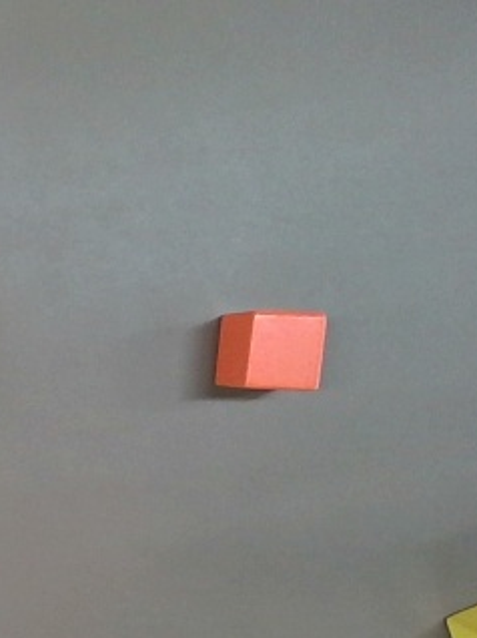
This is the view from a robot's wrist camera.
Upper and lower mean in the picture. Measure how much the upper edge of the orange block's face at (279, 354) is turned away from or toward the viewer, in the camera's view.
away from the viewer by 2 degrees
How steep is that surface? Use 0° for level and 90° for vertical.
3 degrees
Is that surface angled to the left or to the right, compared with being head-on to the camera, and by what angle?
to the right by 27 degrees
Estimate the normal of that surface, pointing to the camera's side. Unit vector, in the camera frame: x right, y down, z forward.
[0.42, -0.08, -0.91]
